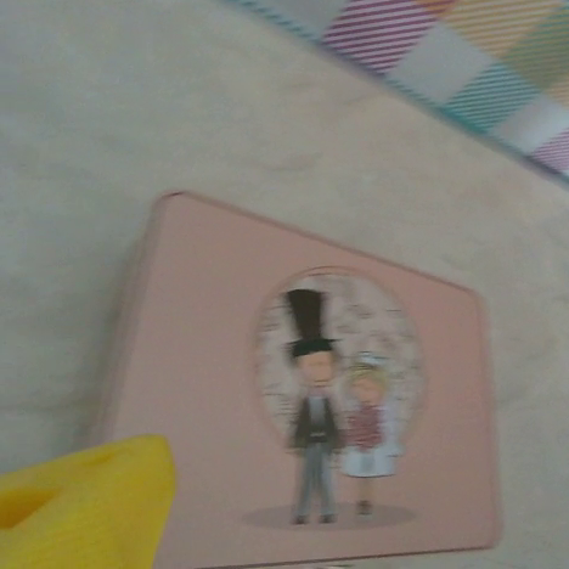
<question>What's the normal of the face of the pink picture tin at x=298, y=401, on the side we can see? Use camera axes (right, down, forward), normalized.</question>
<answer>[0.44, -0.31, -0.84]</answer>
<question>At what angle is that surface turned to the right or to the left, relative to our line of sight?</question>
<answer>28 deg right</answer>
